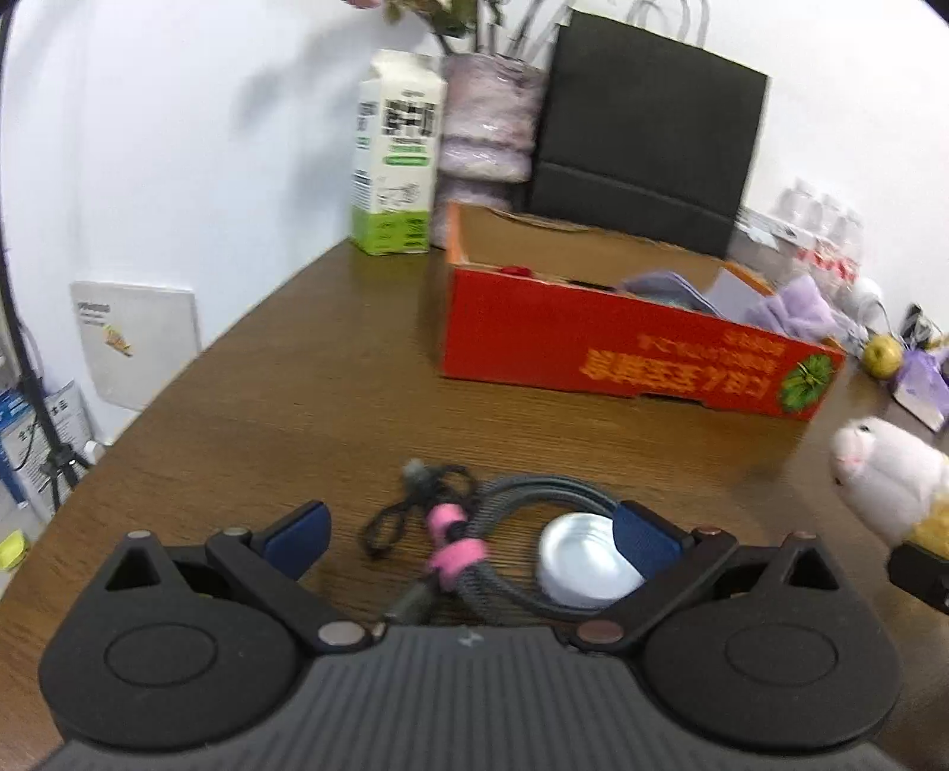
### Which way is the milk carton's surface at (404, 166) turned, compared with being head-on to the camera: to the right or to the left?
to the right

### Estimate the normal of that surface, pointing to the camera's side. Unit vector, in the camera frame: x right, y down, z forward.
x=0.51, y=0.51, z=-0.69

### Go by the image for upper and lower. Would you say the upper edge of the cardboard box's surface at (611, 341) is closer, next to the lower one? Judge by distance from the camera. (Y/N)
Y

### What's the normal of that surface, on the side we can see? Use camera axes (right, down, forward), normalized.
x=0.03, y=0.59, z=-0.80

